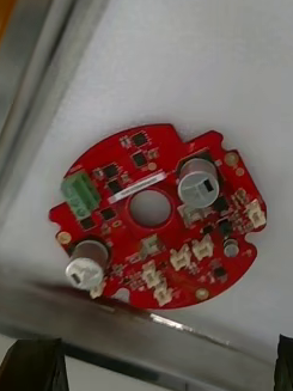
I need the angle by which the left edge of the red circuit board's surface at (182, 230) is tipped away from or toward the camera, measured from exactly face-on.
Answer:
4 deg away from the camera
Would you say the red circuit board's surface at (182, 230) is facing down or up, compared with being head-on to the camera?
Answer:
down
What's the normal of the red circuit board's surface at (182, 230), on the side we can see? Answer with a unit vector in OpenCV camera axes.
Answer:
[-0.13, 0.43, -0.89]
